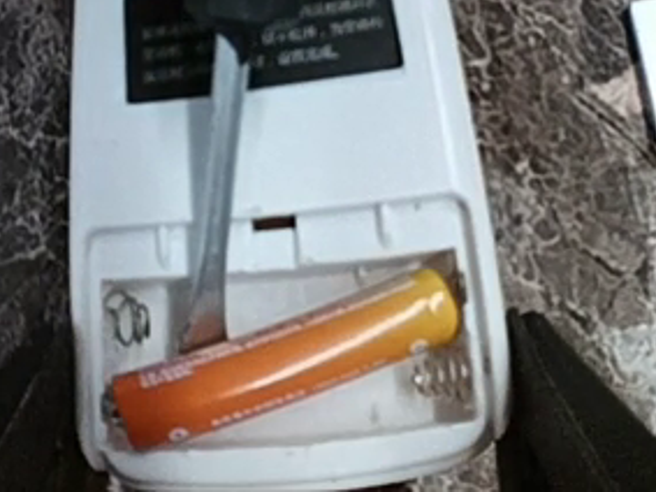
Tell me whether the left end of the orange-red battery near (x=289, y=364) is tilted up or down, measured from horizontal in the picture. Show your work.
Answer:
Ends: left (x=119, y=422); right (x=454, y=294)
Result: down
